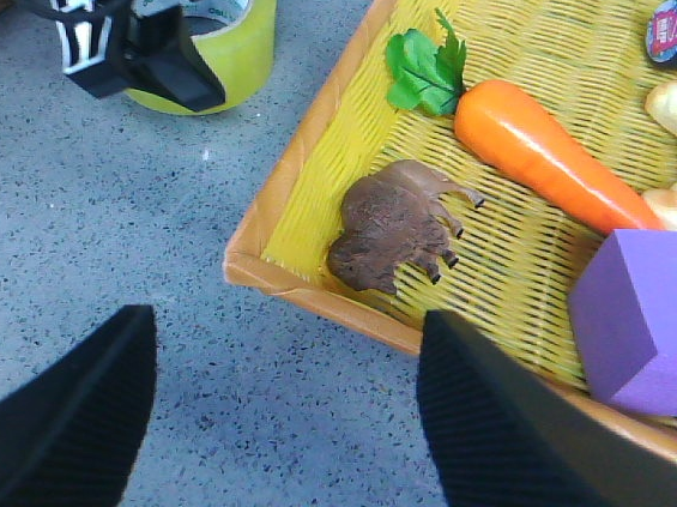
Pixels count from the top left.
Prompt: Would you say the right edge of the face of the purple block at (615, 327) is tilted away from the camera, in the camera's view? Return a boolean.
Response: false

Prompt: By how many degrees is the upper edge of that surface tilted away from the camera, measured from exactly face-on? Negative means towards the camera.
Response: 7

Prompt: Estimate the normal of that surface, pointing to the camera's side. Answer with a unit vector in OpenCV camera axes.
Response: x=-0.99, y=-0.10, z=-0.06

